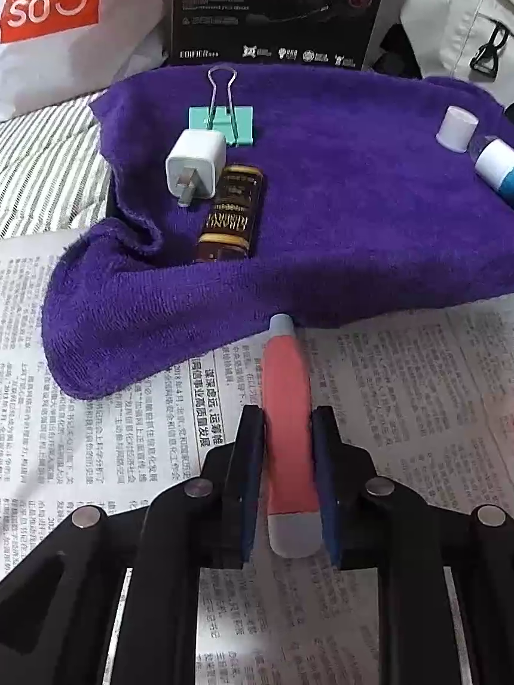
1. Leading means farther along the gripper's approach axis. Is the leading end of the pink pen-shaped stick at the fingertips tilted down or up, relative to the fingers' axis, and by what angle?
36 deg up
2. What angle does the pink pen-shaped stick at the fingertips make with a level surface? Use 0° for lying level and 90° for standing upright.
9 deg
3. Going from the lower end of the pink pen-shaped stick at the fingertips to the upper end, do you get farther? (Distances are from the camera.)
Yes
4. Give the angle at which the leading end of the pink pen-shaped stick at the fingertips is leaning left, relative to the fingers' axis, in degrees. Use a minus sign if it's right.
3
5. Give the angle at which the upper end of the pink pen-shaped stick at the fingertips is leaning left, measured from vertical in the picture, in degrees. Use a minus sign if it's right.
3
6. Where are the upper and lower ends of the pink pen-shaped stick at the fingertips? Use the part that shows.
(282,314) and (295,557)
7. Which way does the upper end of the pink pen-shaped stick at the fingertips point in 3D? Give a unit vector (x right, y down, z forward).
(0.00, -0.81, 0.59)
